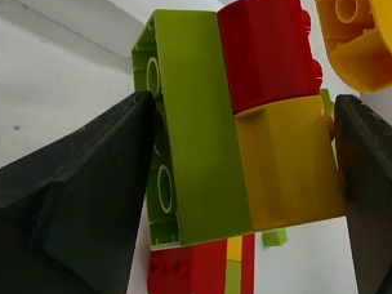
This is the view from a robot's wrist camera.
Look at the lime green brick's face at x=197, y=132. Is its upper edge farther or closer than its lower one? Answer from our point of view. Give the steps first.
Normal (right, down, forward): (0.15, -0.18, -0.97)
Result: farther
